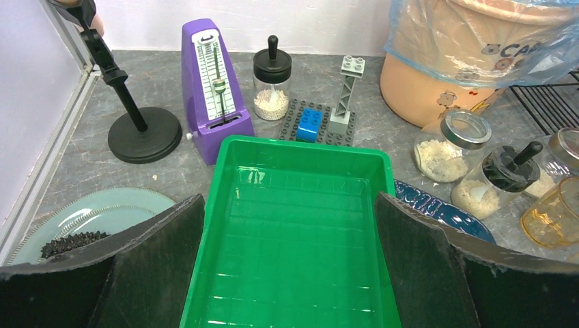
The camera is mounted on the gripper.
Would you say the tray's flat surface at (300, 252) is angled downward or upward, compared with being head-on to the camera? Up
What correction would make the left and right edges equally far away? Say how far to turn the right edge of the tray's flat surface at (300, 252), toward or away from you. Turn it 6° toward me
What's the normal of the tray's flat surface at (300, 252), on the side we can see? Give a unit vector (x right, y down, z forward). x=0.07, y=-0.57, z=-0.82
